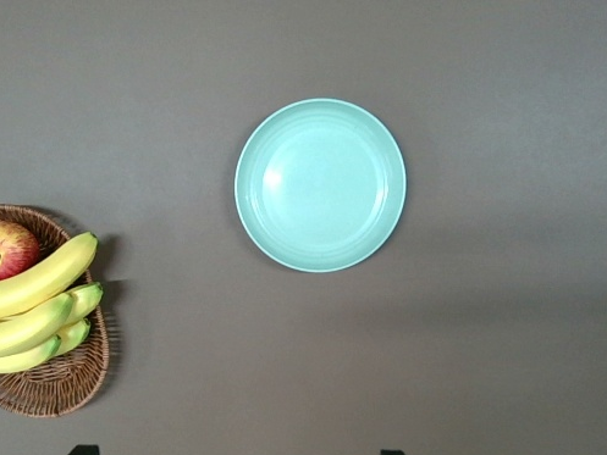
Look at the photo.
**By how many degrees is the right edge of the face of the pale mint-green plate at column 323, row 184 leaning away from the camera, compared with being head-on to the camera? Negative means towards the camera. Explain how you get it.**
Normal (right, down, forward): (0.01, 0.06, -1.00)
Result: 3

